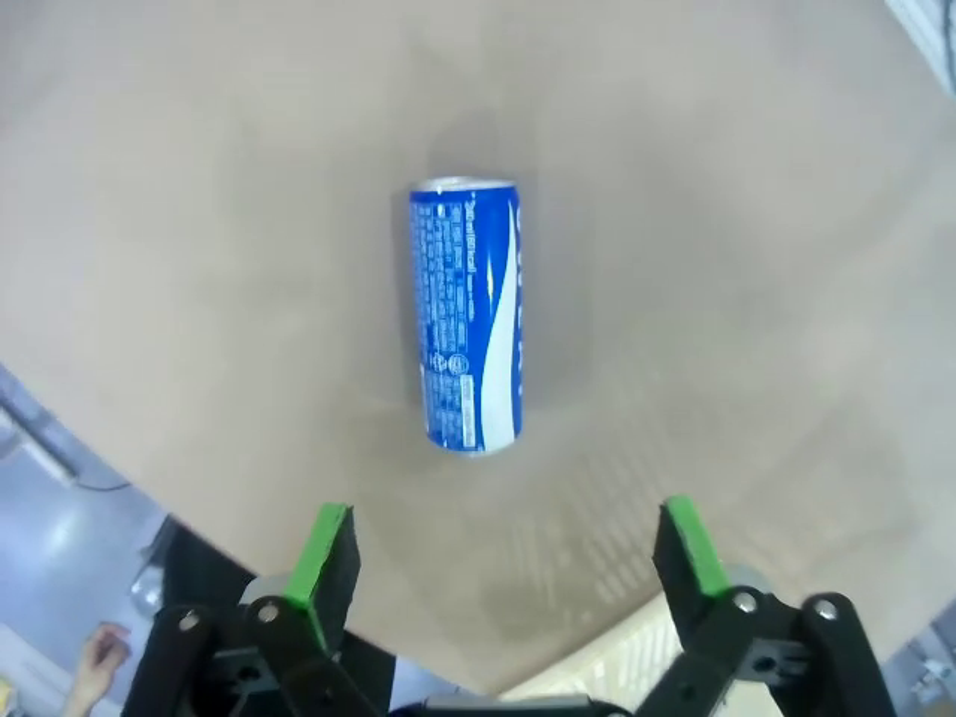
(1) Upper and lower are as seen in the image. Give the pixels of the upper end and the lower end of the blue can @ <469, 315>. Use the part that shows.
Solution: <462, 178> and <476, 452>
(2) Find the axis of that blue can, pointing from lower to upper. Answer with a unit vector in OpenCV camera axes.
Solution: x=-0.04, y=-0.93, z=-0.36
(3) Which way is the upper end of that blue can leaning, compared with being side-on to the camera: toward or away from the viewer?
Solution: Toward the viewer
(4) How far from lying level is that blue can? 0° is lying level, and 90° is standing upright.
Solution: 0°
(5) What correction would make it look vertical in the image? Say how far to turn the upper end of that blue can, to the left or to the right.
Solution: Turn it 3° to the right
